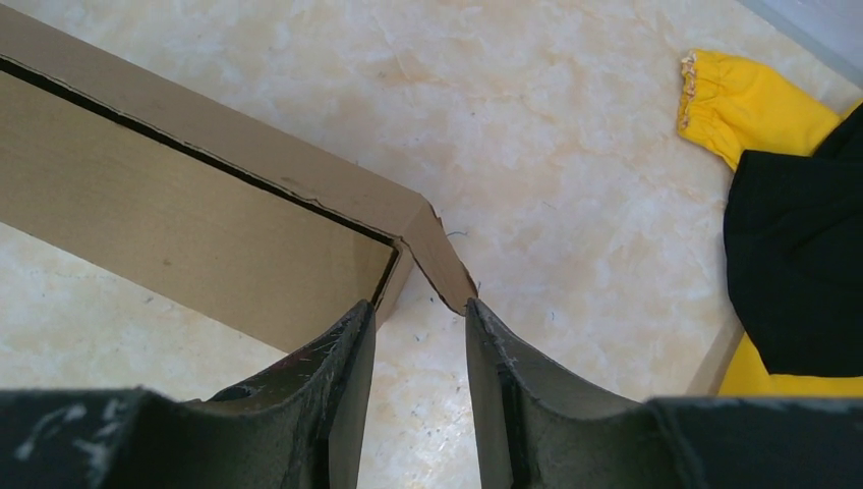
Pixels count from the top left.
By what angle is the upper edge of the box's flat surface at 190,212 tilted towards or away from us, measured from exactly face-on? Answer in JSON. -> {"direction": "none", "degrees": 0}
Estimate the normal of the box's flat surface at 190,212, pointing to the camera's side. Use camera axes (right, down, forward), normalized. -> [-0.02, 0.06, -1.00]
